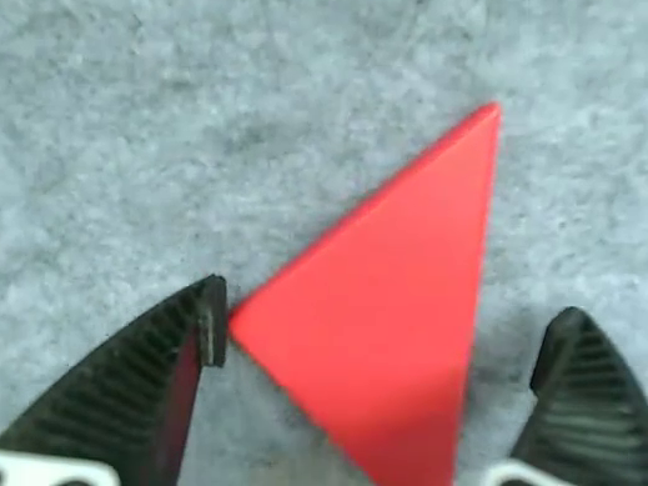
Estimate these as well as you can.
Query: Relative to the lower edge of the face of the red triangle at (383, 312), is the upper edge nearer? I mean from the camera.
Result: yep
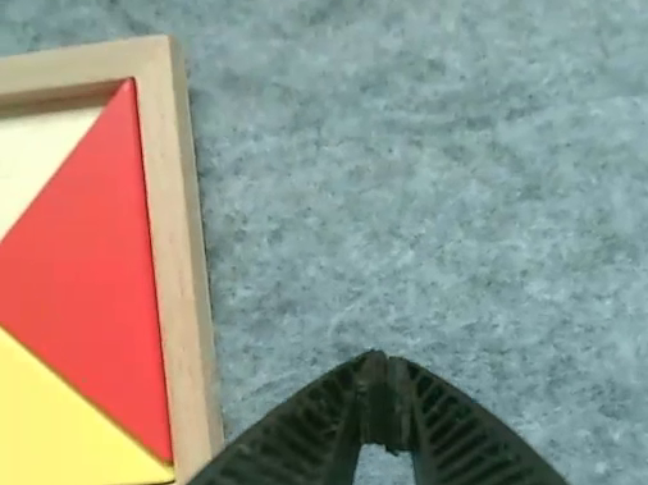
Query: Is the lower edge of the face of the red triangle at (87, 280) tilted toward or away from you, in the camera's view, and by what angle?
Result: 2 degrees toward
